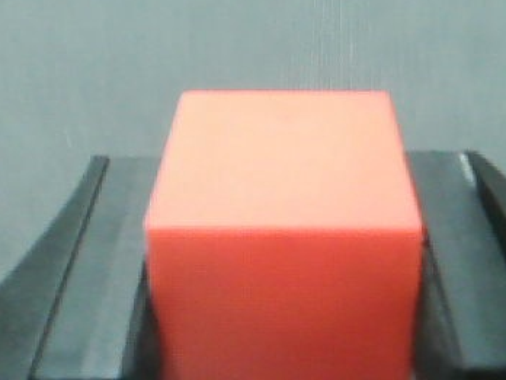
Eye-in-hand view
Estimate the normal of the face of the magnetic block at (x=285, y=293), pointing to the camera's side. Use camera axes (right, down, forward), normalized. (-0.01, 0.55, -0.83)
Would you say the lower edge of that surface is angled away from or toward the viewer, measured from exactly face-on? away
